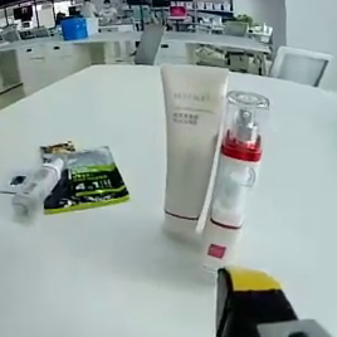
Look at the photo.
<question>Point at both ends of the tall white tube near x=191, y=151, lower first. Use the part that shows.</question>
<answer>x=179, y=235 and x=194, y=65</answer>
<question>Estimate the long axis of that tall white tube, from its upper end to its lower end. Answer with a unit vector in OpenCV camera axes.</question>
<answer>[-0.06, 0.87, 0.49]</answer>
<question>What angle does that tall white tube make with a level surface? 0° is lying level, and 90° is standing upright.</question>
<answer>87°</answer>
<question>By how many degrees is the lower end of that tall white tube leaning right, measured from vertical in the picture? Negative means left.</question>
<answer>-5</answer>
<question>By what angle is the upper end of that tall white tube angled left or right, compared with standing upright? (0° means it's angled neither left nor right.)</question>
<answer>0°</answer>
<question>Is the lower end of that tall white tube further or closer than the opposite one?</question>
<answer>Further</answer>
